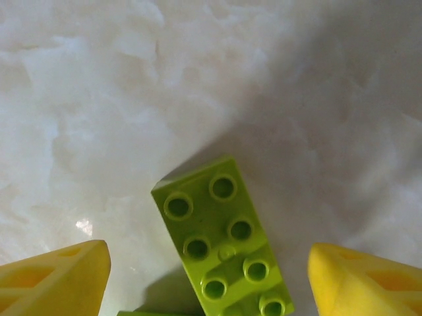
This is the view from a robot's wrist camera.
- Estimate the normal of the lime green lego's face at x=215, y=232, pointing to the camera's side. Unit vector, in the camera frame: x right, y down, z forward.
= x=0.07, y=0.10, z=-0.99
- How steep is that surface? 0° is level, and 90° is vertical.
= 0°
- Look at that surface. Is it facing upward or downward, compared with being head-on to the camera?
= Down
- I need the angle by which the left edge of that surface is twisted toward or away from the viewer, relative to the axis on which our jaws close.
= 3° toward
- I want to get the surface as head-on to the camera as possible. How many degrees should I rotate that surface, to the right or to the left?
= Turn it 5° left
